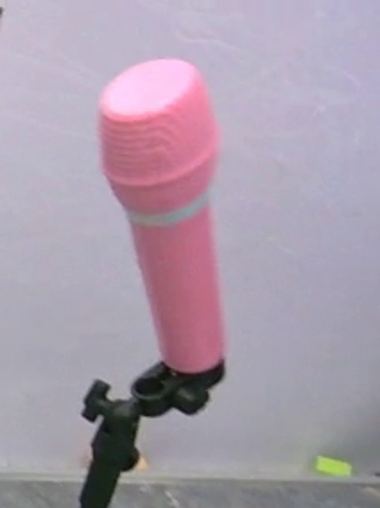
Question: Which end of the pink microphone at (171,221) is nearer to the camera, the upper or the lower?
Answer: The upper end.

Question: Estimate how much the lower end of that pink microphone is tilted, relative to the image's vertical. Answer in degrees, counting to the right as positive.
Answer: 9

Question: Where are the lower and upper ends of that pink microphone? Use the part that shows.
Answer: (196,373) and (146,62)

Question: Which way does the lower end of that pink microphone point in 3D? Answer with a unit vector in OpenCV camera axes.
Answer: (0.11, 0.63, 0.77)

